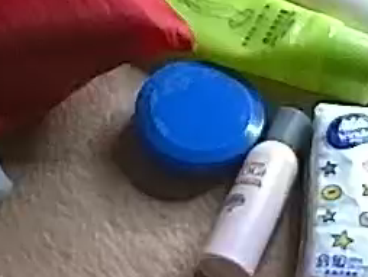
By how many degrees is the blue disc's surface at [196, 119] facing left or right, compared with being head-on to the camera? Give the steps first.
Normal (right, down, forward): (0.06, -0.55, -0.84)
Result: 5° right
